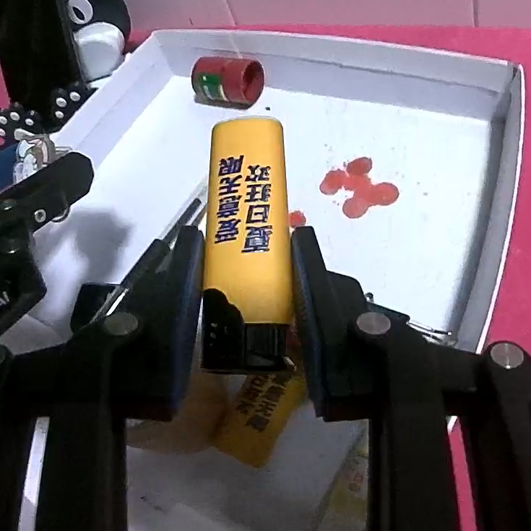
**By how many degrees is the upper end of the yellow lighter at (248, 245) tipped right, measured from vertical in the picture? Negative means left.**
0

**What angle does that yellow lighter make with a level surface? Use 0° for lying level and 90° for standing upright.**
3°

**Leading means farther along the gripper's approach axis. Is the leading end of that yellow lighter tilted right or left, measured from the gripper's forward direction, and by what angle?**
1° right

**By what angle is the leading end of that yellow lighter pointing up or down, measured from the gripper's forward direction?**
33° up

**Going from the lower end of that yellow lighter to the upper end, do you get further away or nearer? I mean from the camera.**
Further away

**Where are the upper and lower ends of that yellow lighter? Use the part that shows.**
(249, 117) and (247, 372)

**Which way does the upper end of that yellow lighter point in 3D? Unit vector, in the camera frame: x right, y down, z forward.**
[-0.01, -0.92, 0.40]

